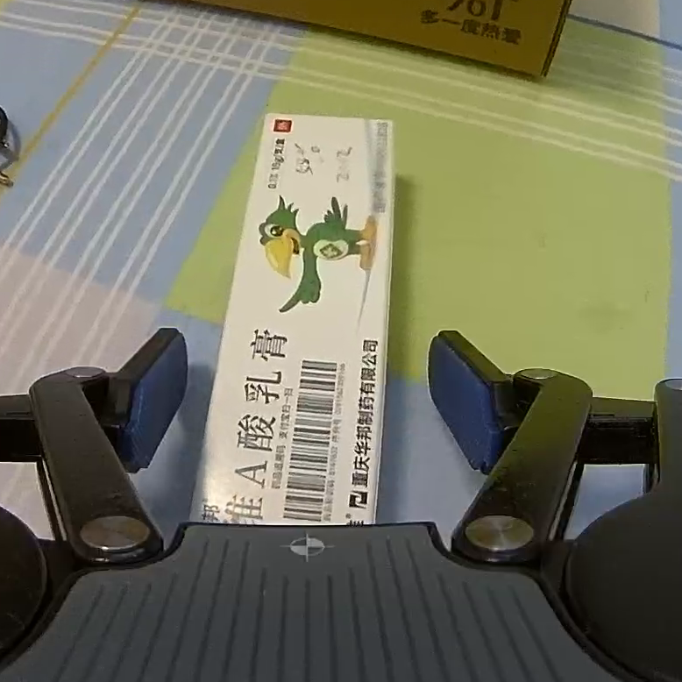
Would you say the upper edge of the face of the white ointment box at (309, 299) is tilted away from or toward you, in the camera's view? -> Away from me.
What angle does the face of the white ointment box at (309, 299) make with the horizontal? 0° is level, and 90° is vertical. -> 2°.
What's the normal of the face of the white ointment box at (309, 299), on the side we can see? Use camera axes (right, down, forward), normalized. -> (0.04, -0.39, -0.92)
